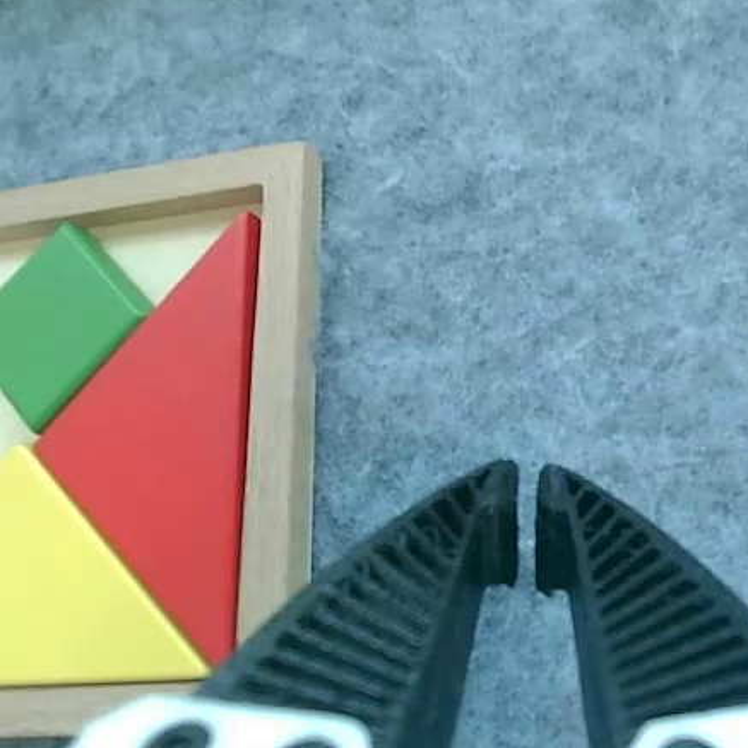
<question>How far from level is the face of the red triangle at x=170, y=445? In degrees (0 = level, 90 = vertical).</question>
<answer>1°.</answer>
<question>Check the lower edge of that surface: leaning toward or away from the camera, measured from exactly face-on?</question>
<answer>Toward.</answer>
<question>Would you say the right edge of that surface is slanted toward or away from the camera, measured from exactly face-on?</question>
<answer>Toward.</answer>
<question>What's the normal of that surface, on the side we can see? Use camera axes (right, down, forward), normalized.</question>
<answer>[-0.41, -0.20, -0.89]</answer>
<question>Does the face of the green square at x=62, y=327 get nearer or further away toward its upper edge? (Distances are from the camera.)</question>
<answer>Further away.</answer>
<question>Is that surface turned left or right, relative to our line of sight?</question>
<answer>Left.</answer>
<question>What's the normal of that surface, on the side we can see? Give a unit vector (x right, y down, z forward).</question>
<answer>[-0.41, -0.21, -0.89]</answer>
